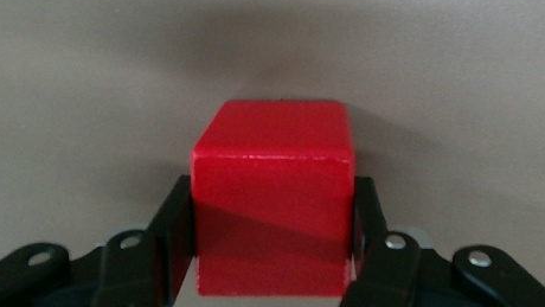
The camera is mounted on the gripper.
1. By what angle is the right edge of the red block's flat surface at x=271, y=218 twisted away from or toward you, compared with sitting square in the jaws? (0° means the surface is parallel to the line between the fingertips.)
Toward me by 2 degrees
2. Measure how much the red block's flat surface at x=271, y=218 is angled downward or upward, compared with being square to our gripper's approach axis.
Downward by 6 degrees
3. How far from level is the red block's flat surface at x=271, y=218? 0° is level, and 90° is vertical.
1 degree
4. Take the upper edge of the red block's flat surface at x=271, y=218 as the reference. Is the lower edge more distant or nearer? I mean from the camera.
More distant
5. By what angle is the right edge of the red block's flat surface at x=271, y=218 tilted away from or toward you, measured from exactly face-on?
Toward me by 6 degrees
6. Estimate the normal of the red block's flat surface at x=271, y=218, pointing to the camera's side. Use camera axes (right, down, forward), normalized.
[-0.09, 0.45, -0.89]
